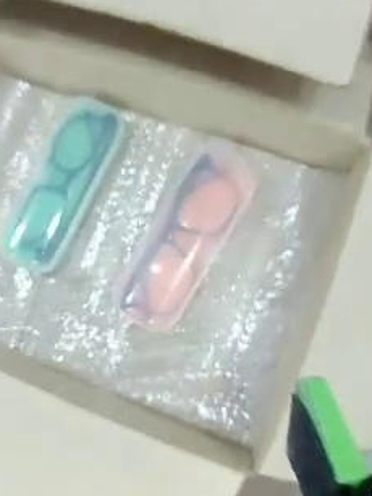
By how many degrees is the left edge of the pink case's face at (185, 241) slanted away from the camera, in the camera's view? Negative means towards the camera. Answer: 6
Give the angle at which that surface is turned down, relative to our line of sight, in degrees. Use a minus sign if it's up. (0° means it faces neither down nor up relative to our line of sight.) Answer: -9
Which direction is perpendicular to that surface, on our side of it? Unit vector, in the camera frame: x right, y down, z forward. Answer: [-0.10, -0.14, -0.99]
